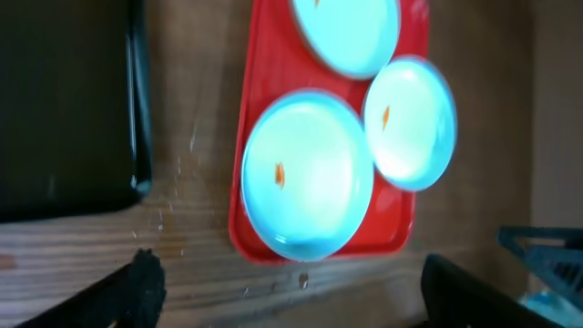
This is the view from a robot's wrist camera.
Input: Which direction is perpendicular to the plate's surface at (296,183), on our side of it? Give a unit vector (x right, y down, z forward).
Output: [0.56, 0.02, -0.83]
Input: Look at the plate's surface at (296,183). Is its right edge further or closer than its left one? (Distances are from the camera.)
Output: Further
